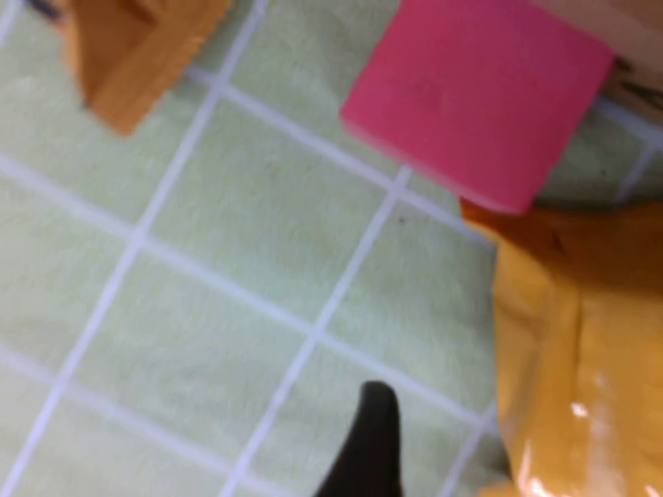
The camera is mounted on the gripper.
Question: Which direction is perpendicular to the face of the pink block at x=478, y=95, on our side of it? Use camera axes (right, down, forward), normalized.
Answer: [-0.04, 0.11, -0.99]

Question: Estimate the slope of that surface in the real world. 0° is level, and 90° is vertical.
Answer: 5°

